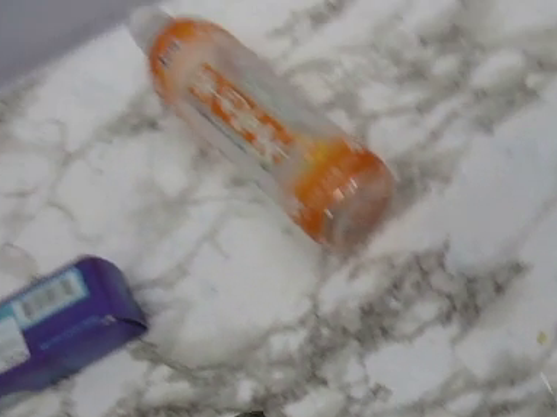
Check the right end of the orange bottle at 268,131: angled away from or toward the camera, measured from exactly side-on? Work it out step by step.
Ends: right 377,226; left 133,13
Axis, left to right (right, down, forward): [0.63, 0.57, -0.53]
Result: Toward
